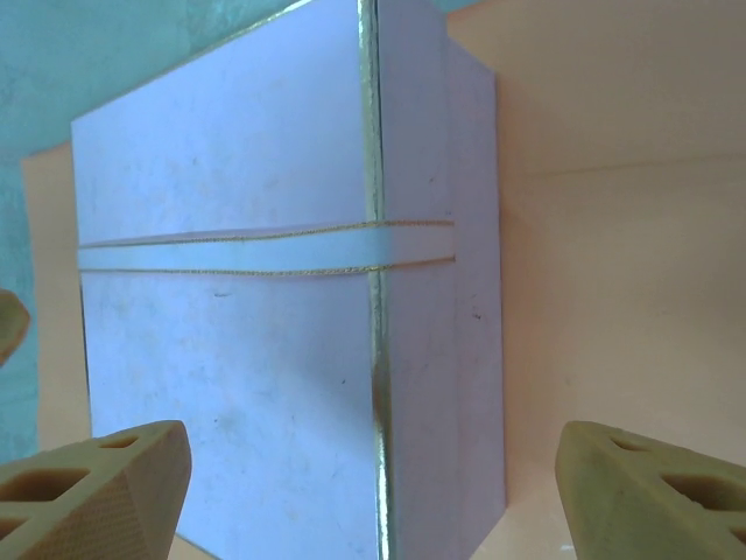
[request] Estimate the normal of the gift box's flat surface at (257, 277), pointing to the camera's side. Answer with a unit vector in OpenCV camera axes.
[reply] x=-0.59, y=0.07, z=-0.80
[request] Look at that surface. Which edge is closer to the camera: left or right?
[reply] The right edge.
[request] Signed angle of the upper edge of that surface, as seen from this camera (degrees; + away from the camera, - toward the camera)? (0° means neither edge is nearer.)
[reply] -6
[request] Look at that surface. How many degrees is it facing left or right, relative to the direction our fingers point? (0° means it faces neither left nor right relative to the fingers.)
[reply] 38° left.
